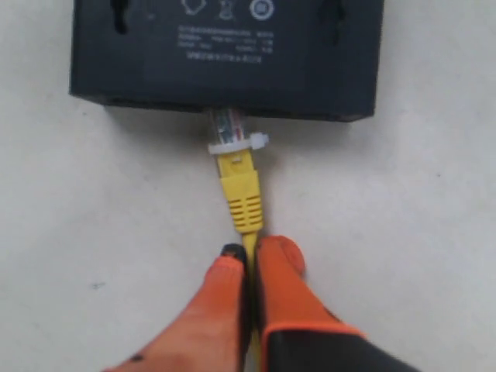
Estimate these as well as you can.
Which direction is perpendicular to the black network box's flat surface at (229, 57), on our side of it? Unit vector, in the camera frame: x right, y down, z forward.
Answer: (0.04, 0.13, -0.99)
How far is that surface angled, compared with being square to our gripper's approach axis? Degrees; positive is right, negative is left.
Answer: 1
